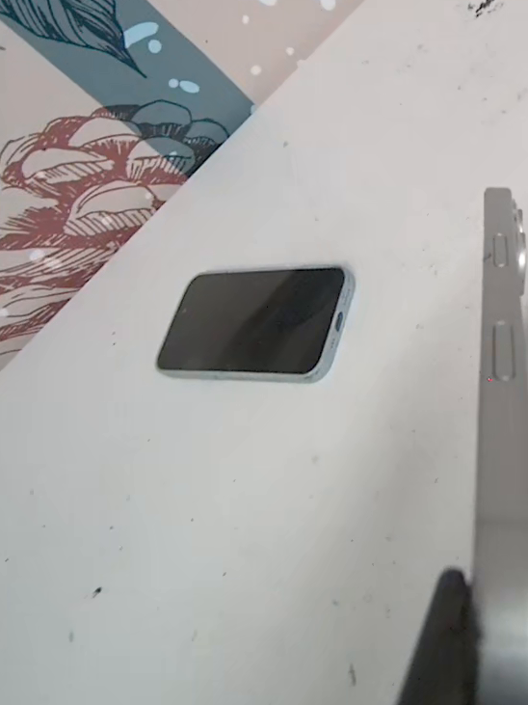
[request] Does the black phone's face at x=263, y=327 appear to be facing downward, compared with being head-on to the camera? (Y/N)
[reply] N
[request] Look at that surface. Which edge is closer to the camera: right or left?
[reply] The right edge.
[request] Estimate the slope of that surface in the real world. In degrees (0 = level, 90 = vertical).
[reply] 1°.
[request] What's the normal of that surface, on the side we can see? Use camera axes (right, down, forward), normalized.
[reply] (-0.63, -0.40, -0.66)
